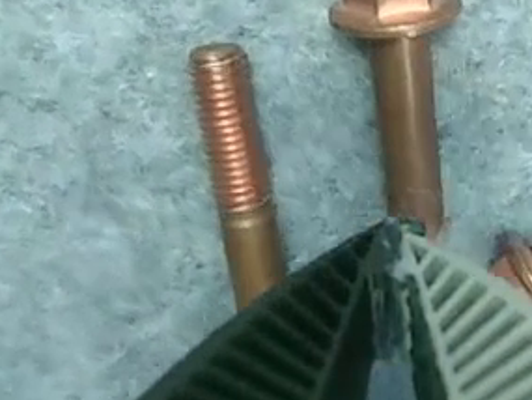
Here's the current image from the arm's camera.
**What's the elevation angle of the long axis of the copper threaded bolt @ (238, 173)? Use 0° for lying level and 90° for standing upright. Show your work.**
Ends: upper (213, 44); lower (264, 303)
Axis, lower to upper (right, down, forward): x=-0.18, y=-0.92, z=-0.35
Up: x=-0.17, y=0.43, z=-0.89
Result: 3°

